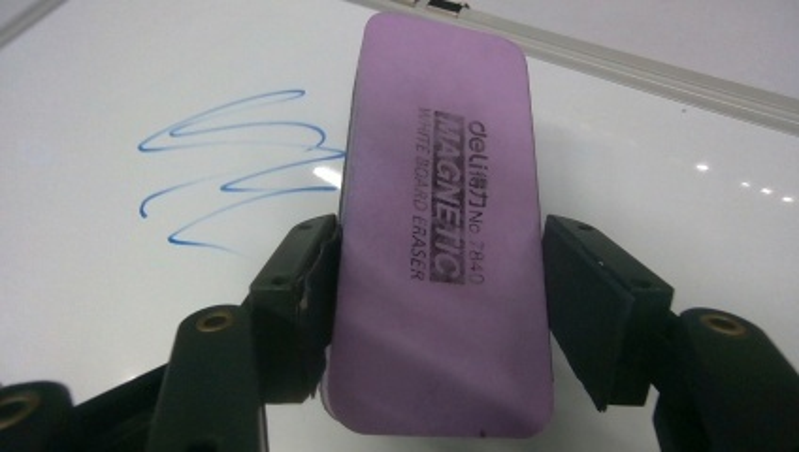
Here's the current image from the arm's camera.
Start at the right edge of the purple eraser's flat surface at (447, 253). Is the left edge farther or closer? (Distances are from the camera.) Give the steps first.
Normal (right, down, forward): (0.13, -0.32, -0.94)
Result: closer
